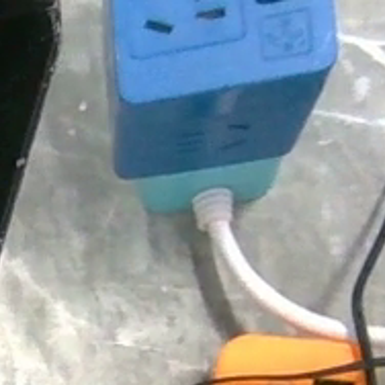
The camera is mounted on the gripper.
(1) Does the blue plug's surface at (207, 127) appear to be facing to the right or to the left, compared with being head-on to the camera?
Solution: right
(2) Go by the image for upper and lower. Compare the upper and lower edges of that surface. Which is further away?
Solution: the lower edge
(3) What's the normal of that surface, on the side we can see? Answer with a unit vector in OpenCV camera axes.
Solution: x=0.12, y=0.92, z=-0.37
